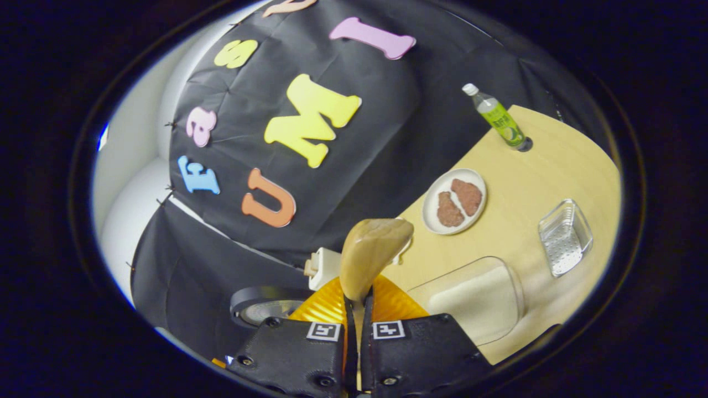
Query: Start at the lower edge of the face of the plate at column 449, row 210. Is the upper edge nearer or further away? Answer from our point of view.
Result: Further away
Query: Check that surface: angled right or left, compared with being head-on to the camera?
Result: Left
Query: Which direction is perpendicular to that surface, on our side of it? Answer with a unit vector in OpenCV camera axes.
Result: (-0.86, -0.42, -0.29)
